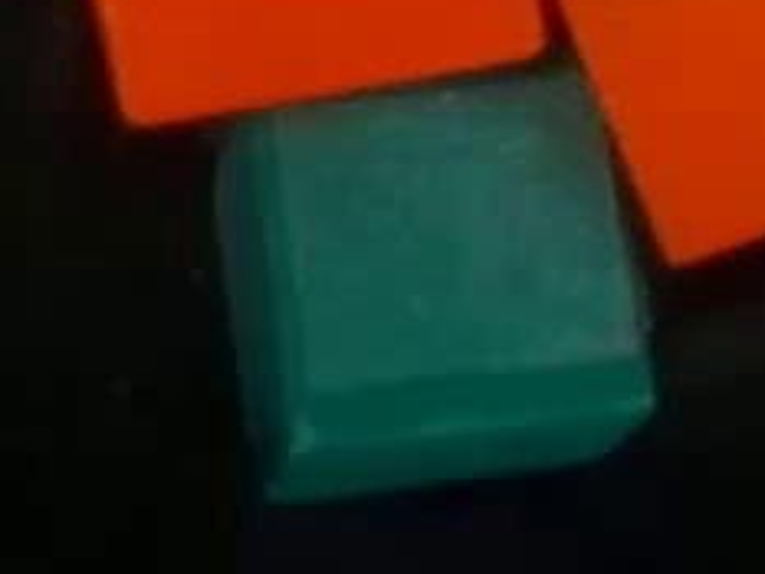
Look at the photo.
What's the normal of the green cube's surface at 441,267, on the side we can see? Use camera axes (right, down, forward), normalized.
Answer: x=0.04, y=-0.07, z=-1.00
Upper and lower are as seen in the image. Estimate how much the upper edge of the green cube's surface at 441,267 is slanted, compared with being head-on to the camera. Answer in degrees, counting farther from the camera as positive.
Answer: 4
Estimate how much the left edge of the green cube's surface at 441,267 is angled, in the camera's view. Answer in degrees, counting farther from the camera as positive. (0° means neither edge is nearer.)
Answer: -4
